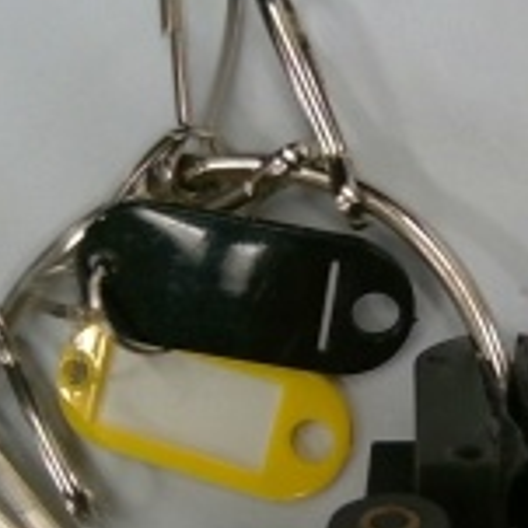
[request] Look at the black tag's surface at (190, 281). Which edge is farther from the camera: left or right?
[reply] left
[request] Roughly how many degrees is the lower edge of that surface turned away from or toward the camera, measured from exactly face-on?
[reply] 4 degrees away
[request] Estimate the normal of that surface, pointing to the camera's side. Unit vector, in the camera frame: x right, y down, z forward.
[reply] x=-0.33, y=0.04, z=-0.94
